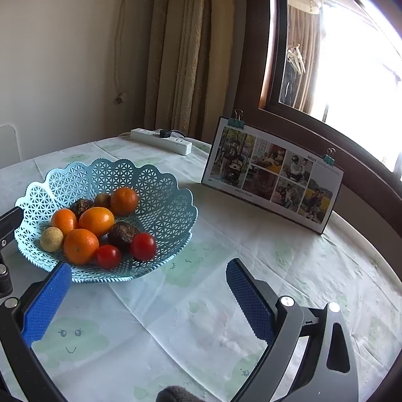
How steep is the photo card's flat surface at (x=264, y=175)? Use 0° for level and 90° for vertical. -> 72°
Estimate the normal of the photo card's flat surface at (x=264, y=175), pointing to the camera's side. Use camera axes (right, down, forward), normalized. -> (-0.19, 0.19, -0.96)
